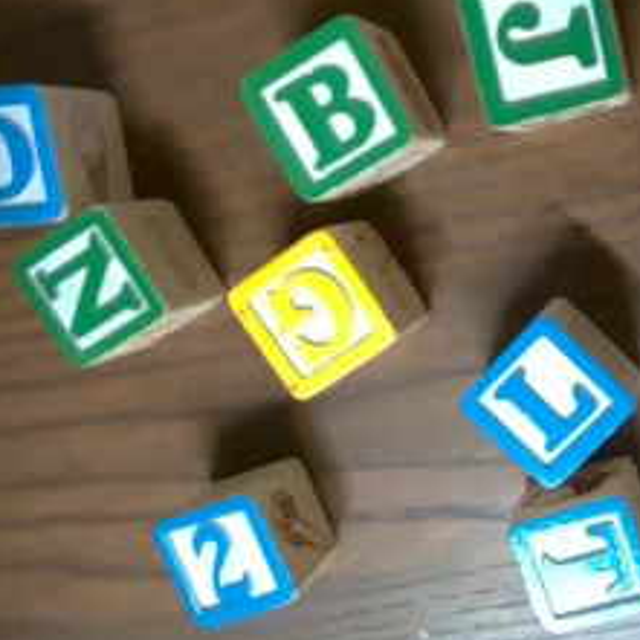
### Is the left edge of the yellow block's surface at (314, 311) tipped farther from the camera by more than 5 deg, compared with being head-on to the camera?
Yes

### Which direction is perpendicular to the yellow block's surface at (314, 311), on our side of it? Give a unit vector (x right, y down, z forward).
x=-0.36, y=0.17, z=-0.92

